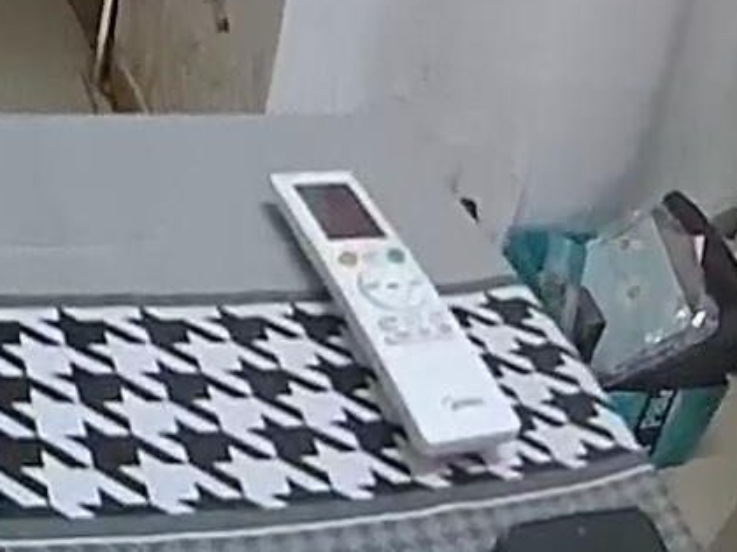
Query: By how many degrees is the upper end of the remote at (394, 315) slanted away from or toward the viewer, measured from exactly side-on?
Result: 42° away from the viewer
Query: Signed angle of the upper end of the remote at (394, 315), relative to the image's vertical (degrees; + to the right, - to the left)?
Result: -32
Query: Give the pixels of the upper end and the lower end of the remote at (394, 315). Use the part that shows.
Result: (292, 159) and (486, 474)
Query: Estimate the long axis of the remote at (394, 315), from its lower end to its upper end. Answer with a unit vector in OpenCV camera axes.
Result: x=-0.42, y=-0.59, z=0.69
